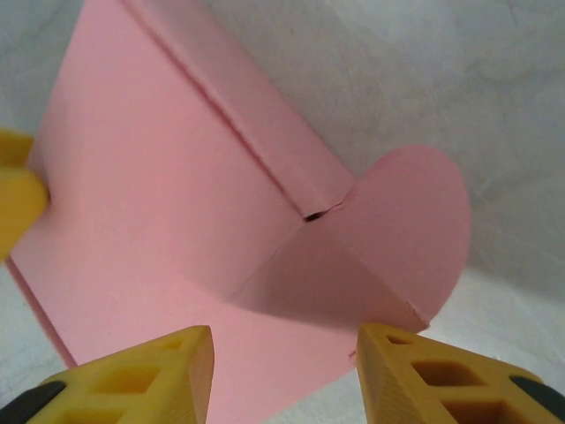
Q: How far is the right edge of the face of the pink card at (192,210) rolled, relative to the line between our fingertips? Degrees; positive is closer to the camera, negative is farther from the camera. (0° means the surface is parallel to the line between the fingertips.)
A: 24
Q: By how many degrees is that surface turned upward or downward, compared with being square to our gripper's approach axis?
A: 11° up
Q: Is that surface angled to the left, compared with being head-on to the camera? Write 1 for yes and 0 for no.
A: 1
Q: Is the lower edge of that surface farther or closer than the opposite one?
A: farther
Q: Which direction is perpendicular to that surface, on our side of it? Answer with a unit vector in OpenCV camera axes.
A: (-0.41, 0.24, -0.88)
